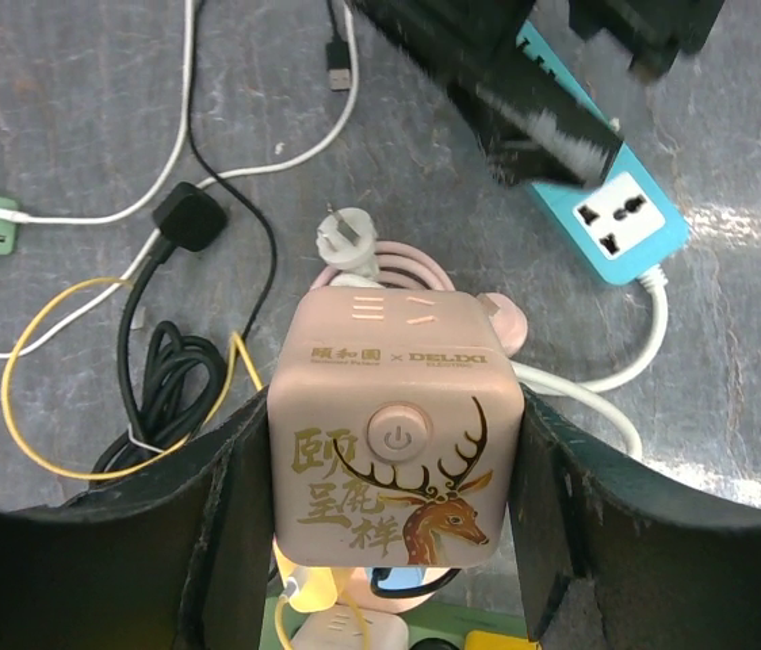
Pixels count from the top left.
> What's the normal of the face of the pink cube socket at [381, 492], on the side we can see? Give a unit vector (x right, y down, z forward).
x=0.01, y=0.33, z=-0.94
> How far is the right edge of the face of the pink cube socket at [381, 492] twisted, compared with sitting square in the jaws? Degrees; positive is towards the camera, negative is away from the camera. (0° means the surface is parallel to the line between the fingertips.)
-3
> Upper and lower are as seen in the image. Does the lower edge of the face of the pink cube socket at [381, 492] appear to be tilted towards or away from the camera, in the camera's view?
Away from the camera.
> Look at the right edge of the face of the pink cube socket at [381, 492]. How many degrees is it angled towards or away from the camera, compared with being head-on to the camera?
Away from the camera by 1°.
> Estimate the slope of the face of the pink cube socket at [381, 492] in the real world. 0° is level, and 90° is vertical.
24°.
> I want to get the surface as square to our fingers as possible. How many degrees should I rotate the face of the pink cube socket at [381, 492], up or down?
Turn it down by 31°.
